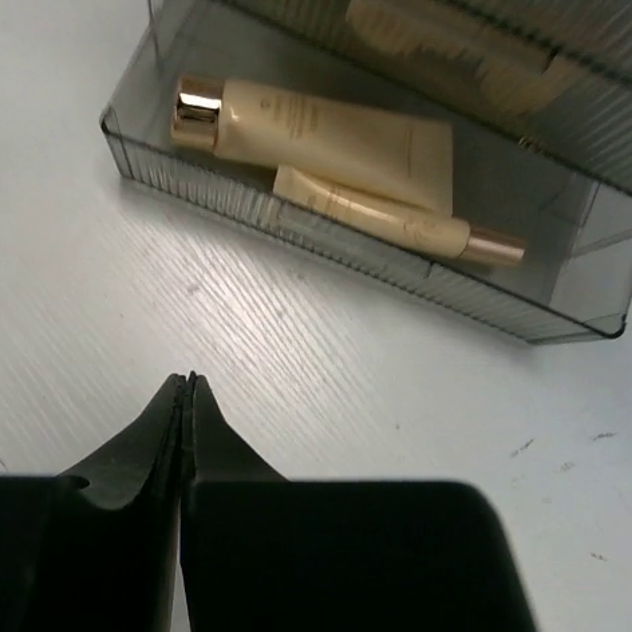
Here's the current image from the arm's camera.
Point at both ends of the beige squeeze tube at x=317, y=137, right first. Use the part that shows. x=468, y=173 and x=173, y=105
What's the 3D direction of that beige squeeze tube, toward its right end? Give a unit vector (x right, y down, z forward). [0.94, 0.19, 0.29]
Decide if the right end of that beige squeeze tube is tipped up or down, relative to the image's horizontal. Down
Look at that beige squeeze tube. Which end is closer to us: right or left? The left end
